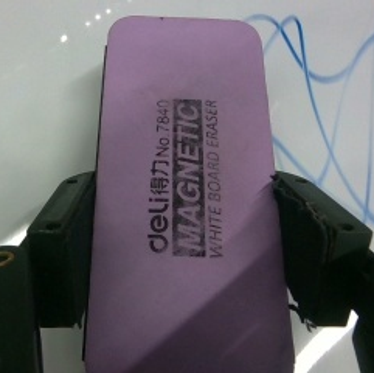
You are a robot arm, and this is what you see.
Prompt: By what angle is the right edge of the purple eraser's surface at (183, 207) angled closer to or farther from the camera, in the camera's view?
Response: Farther by 8°

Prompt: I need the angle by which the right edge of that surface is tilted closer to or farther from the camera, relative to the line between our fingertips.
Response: Farther by 2°

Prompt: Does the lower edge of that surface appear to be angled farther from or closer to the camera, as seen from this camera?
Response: Closer

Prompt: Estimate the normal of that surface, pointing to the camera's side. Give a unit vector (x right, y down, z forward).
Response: [0.14, -0.26, -0.95]

